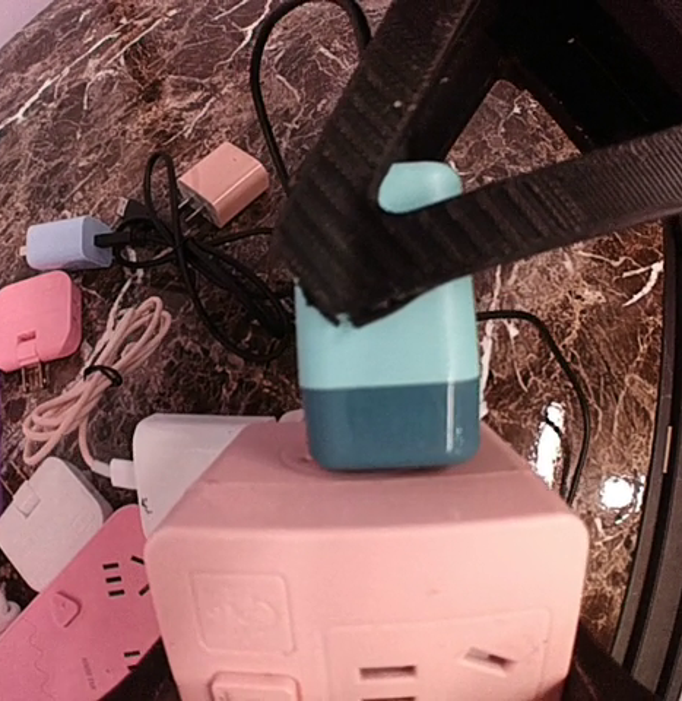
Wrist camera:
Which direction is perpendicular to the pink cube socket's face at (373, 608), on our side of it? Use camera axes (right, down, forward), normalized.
[-0.03, 0.01, -1.00]
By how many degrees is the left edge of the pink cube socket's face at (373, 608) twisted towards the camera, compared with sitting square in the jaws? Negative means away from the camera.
2
